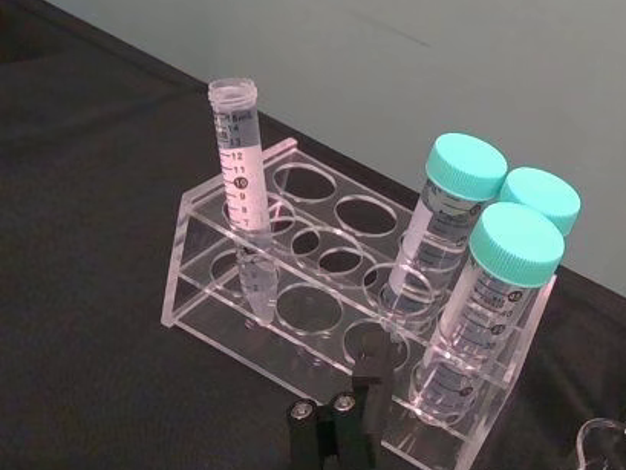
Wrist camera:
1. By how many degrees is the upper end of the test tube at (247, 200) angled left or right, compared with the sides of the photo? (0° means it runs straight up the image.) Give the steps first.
Ends: upper (231, 79); lower (264, 324)
Result: Left by 8 degrees
